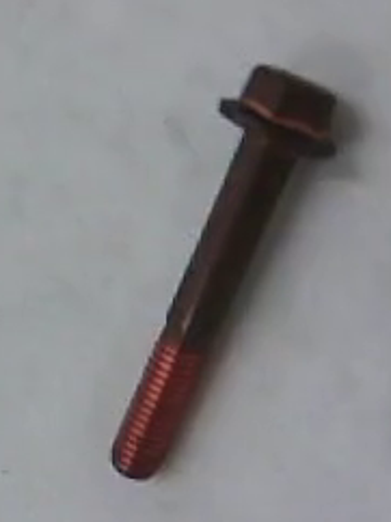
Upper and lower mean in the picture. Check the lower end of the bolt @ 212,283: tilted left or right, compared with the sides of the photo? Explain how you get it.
Ends: lower 129,478; upper 300,76
Result: Left
